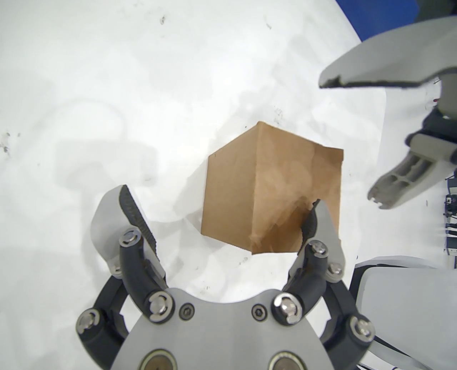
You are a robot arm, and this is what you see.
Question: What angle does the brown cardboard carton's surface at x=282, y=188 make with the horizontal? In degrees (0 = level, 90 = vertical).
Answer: 3°

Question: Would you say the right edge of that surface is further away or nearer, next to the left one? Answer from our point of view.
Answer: further away

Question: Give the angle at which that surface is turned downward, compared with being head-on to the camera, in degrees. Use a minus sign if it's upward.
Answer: -7

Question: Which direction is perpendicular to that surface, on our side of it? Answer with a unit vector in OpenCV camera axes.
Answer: x=0.45, y=-0.11, z=-0.88

